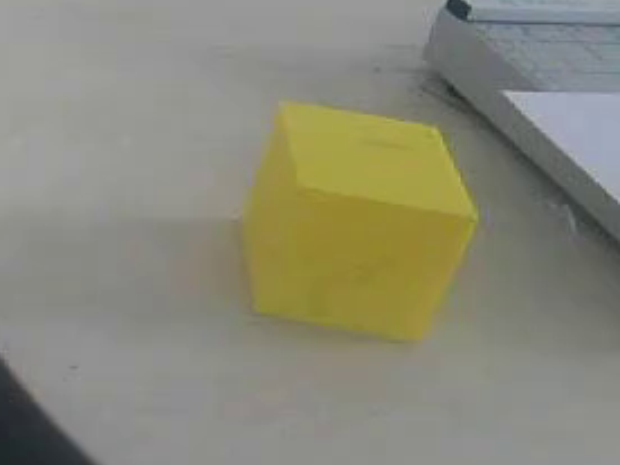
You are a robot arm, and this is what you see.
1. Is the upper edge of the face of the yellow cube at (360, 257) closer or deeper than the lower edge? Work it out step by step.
Normal (right, down, forward): [0.06, 0.59, -0.81]
Result: closer
